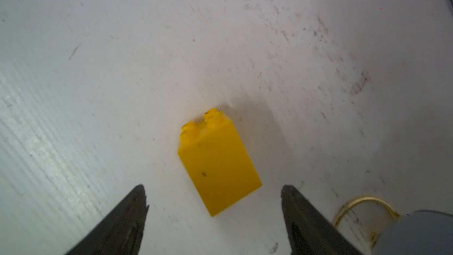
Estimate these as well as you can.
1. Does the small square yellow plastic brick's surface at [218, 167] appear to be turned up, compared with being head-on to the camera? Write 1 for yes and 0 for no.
0
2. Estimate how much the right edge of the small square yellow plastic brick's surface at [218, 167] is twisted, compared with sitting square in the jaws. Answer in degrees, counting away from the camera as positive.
7
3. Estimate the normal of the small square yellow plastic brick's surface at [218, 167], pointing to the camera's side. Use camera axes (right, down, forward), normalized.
x=0.20, y=0.23, z=-0.95
